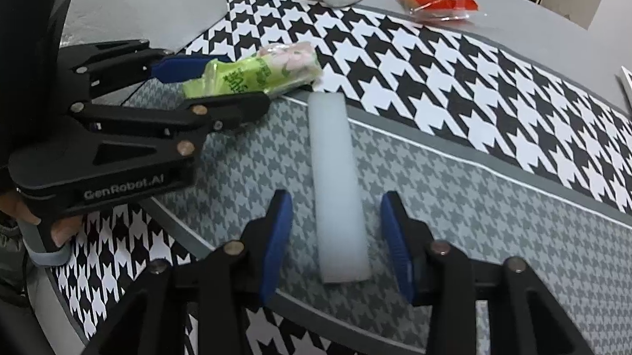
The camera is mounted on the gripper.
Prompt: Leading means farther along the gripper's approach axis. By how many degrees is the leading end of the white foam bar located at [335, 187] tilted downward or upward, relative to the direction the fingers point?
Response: 41° upward

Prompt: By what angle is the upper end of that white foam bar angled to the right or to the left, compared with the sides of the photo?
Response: 6° to the left

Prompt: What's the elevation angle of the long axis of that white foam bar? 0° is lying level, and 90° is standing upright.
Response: 1°

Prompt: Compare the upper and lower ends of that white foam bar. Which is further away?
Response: the upper end

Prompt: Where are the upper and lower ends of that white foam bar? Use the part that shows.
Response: [325, 90] and [347, 283]

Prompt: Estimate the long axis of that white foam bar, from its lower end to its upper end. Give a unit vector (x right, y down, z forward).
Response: (-0.07, -0.91, 0.41)

